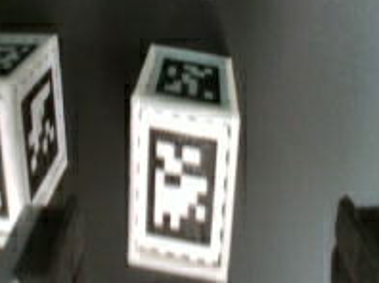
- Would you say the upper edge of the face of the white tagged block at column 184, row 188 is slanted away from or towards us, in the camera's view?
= towards
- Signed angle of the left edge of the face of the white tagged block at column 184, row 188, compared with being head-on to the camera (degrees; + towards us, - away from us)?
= -5
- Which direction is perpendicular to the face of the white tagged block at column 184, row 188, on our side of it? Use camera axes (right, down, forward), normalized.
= [-0.06, 0.42, -0.91]
